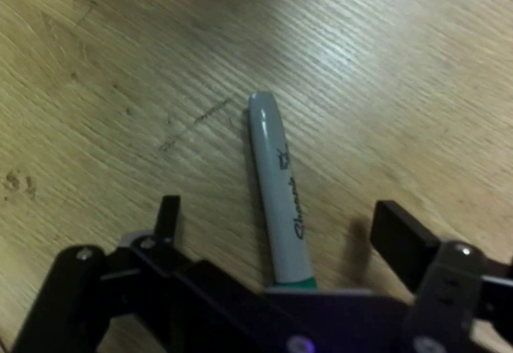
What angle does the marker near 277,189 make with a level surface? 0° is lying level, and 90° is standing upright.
1°
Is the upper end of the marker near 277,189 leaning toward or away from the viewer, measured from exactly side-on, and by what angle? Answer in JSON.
{"direction": "away", "degrees": 4}
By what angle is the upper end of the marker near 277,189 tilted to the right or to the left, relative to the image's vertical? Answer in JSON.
{"direction": "left", "degrees": 11}
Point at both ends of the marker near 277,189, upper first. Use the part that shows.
259,92 and 297,290
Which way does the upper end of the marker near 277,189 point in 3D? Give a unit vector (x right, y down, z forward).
x=-0.18, y=-0.98, z=0.12
